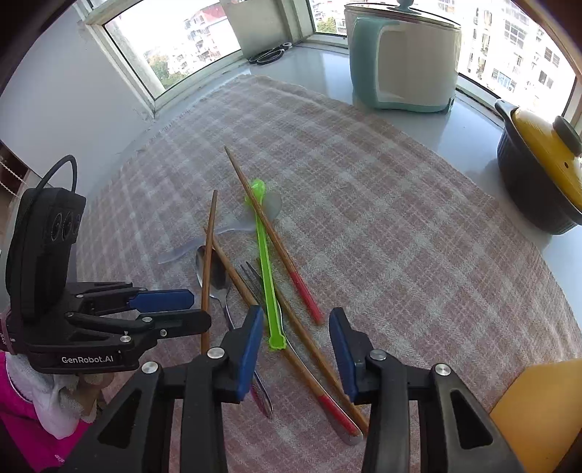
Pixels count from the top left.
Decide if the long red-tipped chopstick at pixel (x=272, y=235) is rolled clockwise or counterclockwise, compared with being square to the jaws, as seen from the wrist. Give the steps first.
Ends: upper (x=225, y=145); lower (x=322, y=324)
Axis, lower to upper (right, down, forward): [-0.45, -0.77, 0.45]
Fingers: [0.01, -0.18, 0.98]
Result: Counterclockwise
